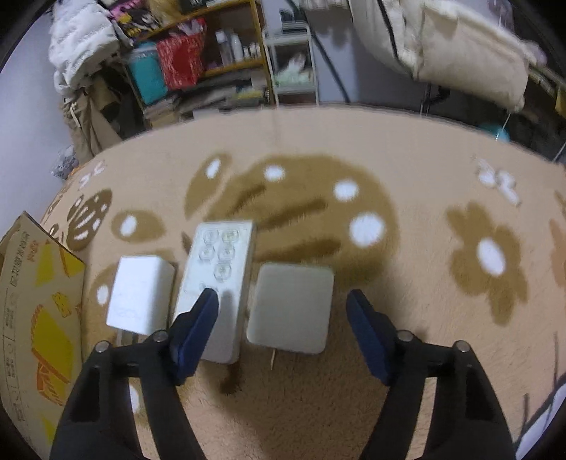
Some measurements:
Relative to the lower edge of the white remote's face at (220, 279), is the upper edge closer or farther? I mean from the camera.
Farther
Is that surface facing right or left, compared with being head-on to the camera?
Left
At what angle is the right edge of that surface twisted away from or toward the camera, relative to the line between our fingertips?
Toward by 9 deg
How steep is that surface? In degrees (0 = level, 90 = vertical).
1 deg
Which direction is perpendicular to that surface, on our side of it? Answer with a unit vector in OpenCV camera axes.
[-0.15, -0.56, -0.82]
